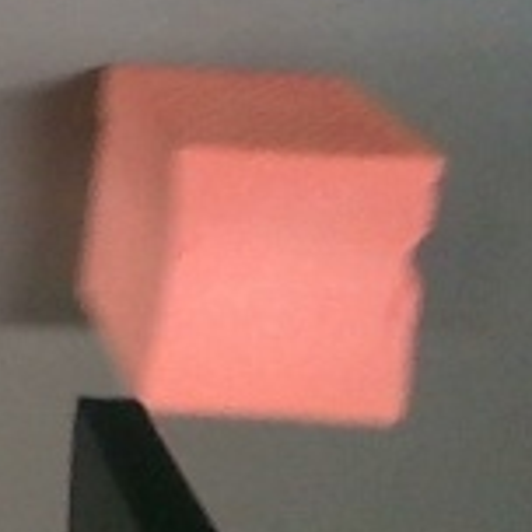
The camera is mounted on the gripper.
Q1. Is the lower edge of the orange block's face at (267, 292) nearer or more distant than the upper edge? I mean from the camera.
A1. more distant

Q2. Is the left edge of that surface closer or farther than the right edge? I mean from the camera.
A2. closer

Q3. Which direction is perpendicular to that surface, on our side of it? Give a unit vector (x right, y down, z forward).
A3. (0.30, 0.42, -0.86)

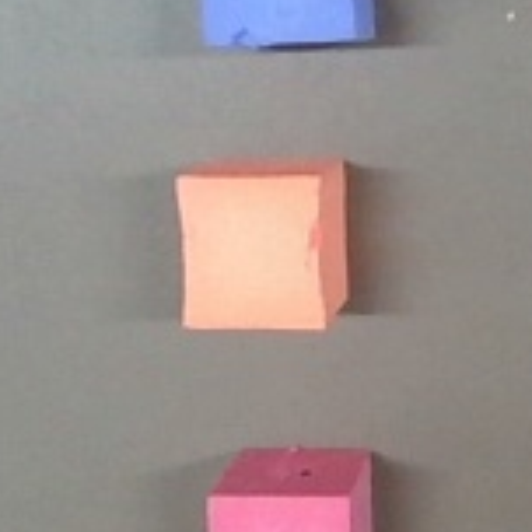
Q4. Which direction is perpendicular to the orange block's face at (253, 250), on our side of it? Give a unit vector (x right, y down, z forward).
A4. (-0.19, 0.17, -0.97)

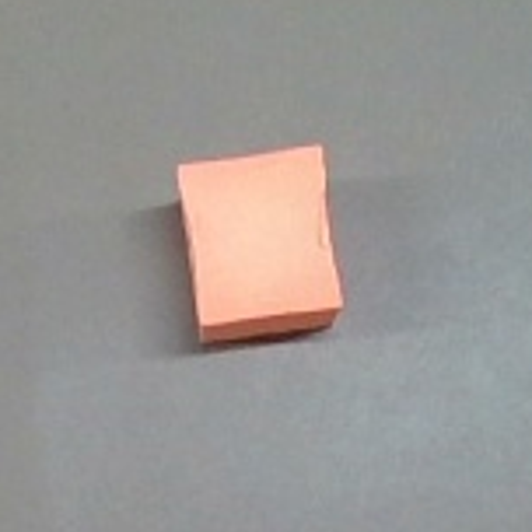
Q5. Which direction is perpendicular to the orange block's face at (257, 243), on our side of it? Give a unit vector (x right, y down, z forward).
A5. (-0.09, -0.07, -0.99)

